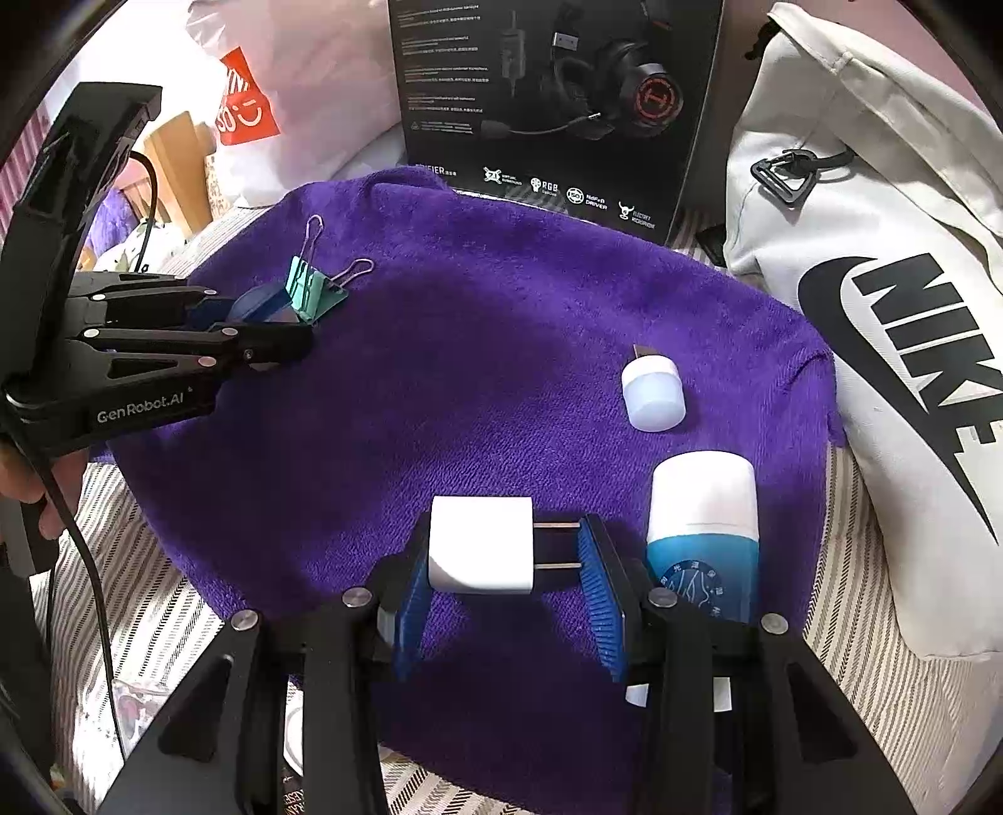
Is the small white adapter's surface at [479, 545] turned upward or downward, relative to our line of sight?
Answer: Up.
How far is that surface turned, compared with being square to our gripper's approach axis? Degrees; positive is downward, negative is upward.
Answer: -45
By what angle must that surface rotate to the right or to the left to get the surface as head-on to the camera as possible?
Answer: Turn it right by 5 degrees.
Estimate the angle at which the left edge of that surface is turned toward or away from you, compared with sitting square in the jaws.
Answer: Away by 1 degree.
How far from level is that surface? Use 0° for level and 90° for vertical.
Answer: 1 degree.
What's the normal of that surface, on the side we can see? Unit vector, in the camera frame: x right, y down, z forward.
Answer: (-0.03, -0.54, -0.84)
